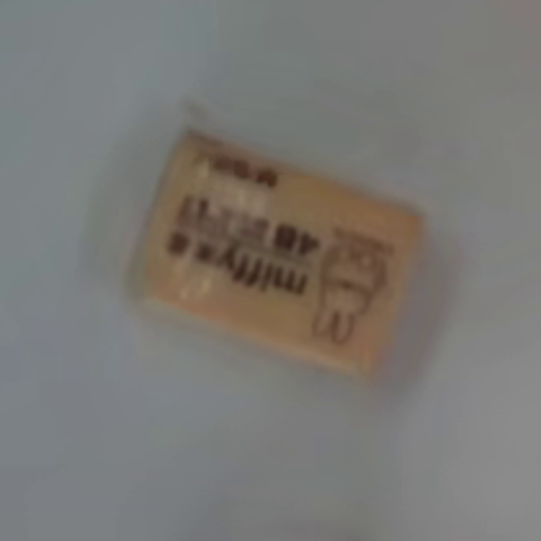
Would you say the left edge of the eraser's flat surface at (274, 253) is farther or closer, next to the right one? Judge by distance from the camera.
Closer
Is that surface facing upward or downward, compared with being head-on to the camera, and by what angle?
Up by 2 degrees
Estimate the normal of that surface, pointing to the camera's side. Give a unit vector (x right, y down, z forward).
x=0.14, y=-0.02, z=-0.99
